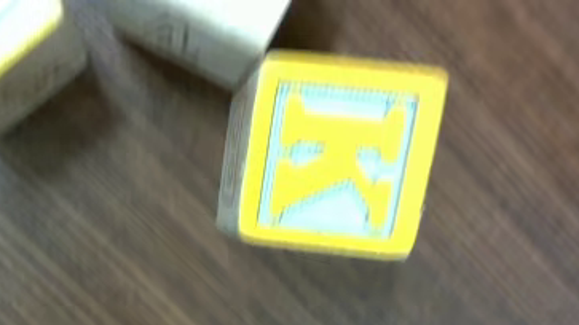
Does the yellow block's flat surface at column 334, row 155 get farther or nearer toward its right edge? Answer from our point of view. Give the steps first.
Normal (right, down, forward): [0.23, -0.03, -0.97]
Result: farther
